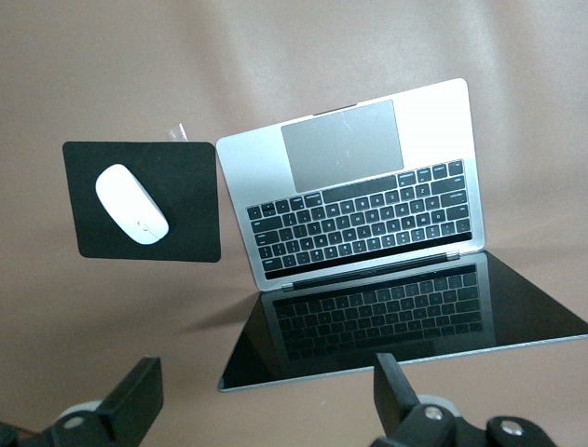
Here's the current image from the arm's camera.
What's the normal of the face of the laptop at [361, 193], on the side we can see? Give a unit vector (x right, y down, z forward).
(-0.08, 0.26, -0.96)
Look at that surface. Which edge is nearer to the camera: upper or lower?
the upper edge
